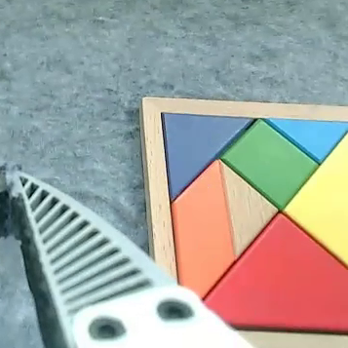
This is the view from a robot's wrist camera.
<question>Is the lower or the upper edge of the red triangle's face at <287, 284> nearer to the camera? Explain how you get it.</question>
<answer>Normal (right, down, forward): [0.27, -0.37, -0.89]
Result: the lower edge</answer>
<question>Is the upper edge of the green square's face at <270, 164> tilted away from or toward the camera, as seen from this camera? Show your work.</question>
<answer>Normal (right, down, forward): [0.29, -0.40, -0.87]
Result: away from the camera</answer>
